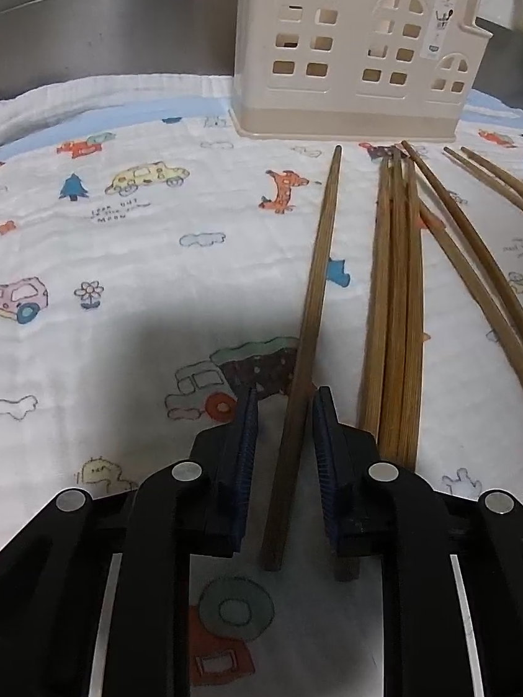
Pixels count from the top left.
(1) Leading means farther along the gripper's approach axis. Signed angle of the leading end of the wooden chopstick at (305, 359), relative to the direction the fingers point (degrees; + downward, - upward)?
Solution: -35
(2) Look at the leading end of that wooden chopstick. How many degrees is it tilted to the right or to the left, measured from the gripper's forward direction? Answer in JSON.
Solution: {"direction": "right", "degrees": 12}
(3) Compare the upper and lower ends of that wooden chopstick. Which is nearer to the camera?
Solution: Lower.
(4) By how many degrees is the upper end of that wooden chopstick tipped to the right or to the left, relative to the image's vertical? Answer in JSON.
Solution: {"direction": "right", "degrees": 9}
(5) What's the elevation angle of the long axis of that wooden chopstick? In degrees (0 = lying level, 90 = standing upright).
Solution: 0 degrees.
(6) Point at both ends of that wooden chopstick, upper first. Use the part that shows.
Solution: (336, 145) and (267, 570)
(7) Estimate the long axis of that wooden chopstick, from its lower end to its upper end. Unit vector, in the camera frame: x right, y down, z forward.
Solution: (0.20, -0.83, 0.52)
